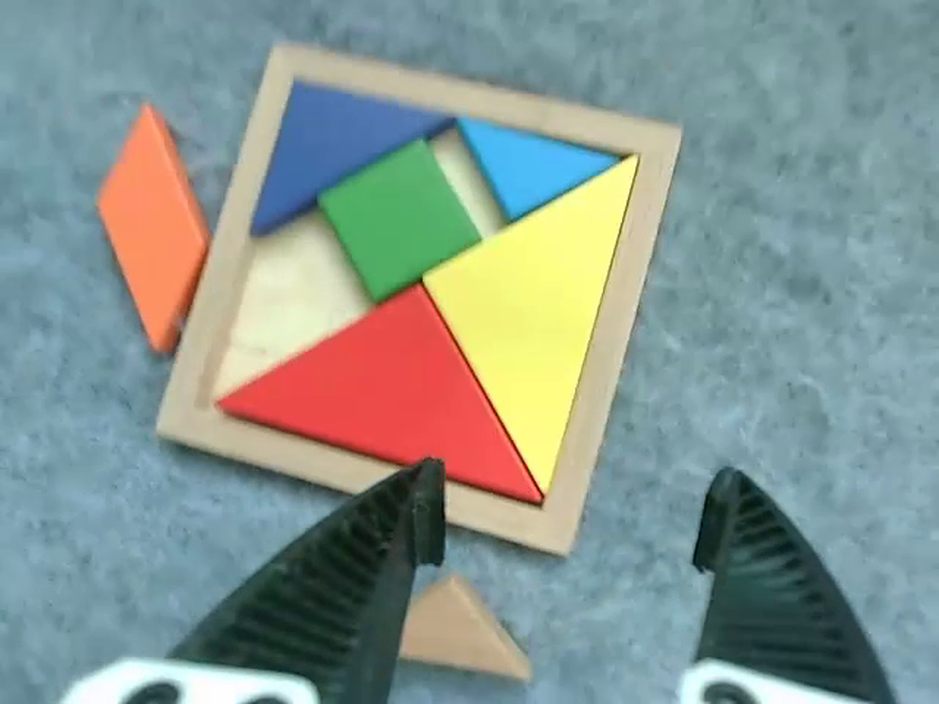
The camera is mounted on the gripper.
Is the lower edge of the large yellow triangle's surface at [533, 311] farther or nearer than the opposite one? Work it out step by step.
Normal (right, down, forward): [-0.09, -0.08, -0.99]
Result: nearer
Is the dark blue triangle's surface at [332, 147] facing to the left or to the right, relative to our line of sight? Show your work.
Normal (right, down, forward): [-0.11, -0.09, -0.99]
Result: left
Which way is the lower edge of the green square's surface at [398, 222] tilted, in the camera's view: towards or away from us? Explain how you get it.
Normal (right, down, forward): [-0.11, -0.10, -0.99]
Result: towards
